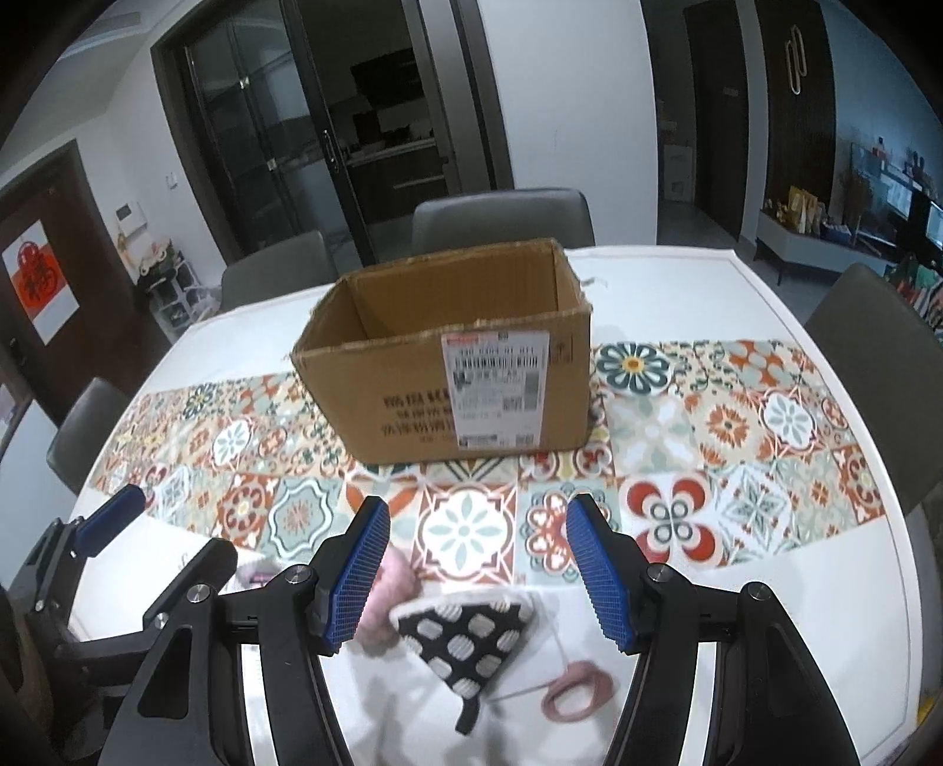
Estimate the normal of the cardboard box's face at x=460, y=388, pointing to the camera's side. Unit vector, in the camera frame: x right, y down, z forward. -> x=-0.04, y=0.68, z=-0.73
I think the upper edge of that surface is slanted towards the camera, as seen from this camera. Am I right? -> yes
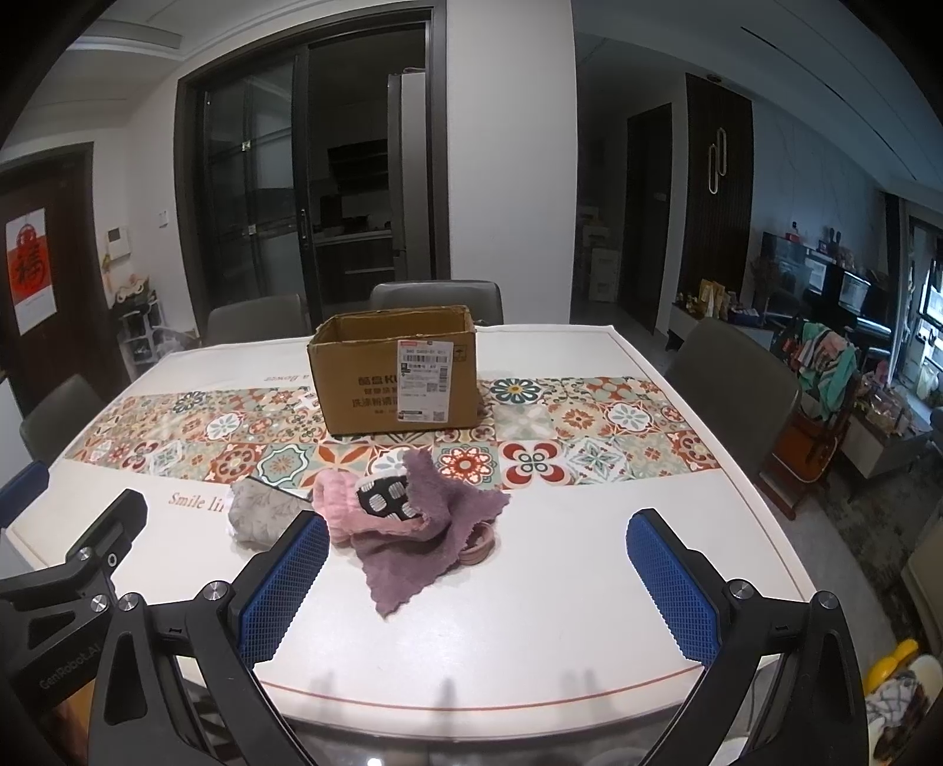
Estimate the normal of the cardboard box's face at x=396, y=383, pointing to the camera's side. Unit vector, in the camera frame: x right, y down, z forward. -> x=0.09, y=0.46, z=-0.88
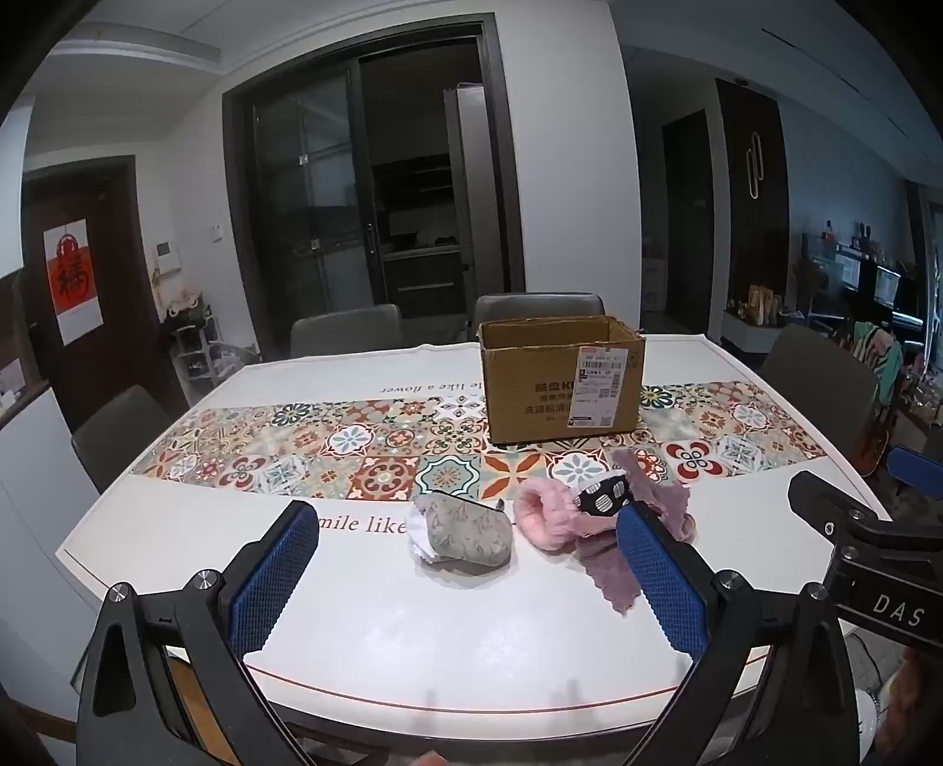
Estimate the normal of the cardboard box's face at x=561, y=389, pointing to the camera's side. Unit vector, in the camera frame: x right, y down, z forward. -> x=0.00, y=0.42, z=-0.91
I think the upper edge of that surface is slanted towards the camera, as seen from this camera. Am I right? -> yes
